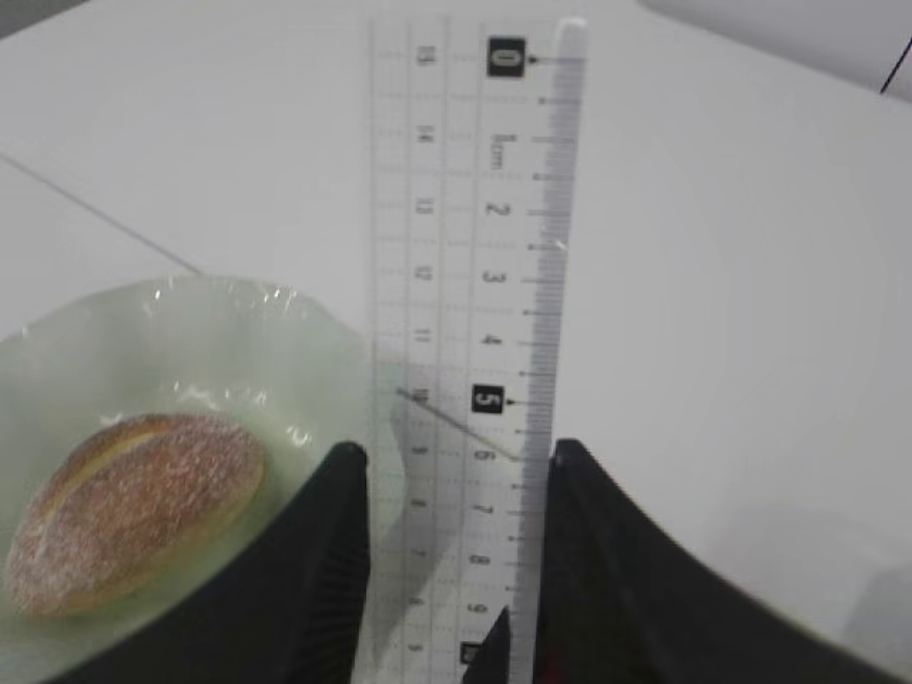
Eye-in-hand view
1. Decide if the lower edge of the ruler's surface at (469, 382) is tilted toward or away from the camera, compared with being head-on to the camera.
away from the camera
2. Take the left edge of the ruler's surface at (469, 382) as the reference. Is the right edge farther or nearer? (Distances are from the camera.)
nearer
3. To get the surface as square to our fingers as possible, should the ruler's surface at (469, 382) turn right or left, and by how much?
turn it 12° right
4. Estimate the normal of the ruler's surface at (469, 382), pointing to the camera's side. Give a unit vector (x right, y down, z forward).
x=-0.17, y=0.31, z=-0.93
